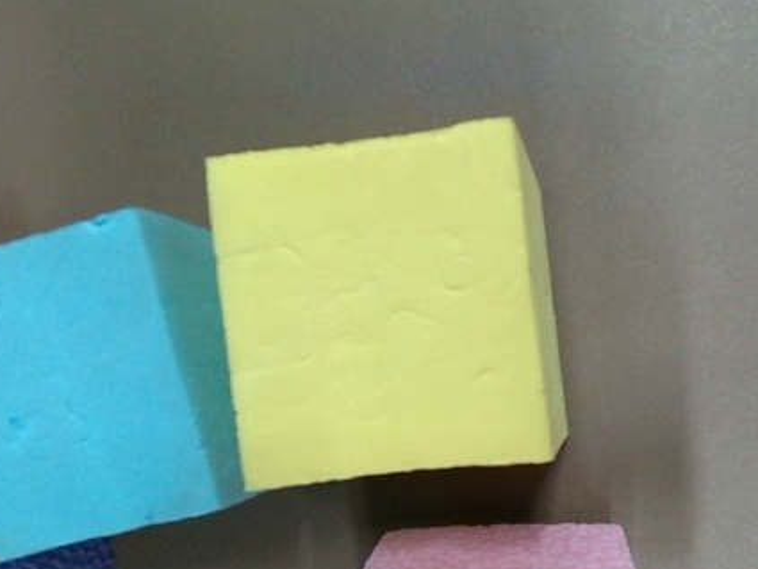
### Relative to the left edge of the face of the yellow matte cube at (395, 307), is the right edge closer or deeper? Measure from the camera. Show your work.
Normal (right, down, forward): (-0.30, -0.13, -0.94)
Result: closer

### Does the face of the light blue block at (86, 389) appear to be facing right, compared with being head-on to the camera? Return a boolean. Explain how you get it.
Normal (right, down, forward): (-0.30, -0.10, -0.95)
Result: false

